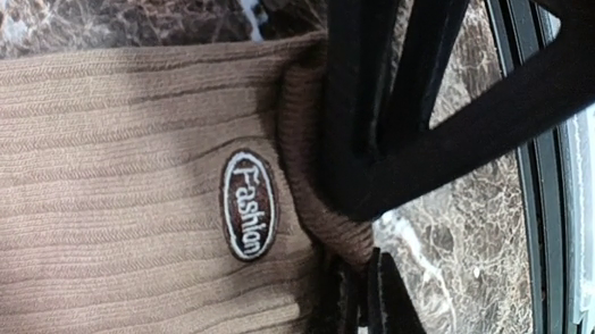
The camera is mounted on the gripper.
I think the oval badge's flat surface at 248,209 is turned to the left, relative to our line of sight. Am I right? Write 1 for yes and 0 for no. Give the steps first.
Normal (right, down, forward): x=0.49, y=0.18, z=-0.85
Result: 0

